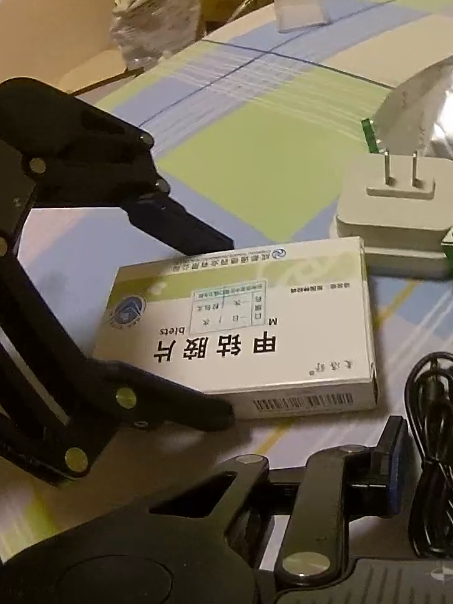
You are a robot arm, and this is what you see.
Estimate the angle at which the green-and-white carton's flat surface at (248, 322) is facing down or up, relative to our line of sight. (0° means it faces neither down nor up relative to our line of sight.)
35 deg up

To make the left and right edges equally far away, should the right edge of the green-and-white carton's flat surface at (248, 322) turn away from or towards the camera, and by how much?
turn it 19 deg away from the camera

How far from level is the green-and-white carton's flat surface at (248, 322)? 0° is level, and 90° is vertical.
2 deg

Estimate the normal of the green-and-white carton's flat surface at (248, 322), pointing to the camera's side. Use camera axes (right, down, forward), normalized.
[-0.30, -0.59, -0.75]

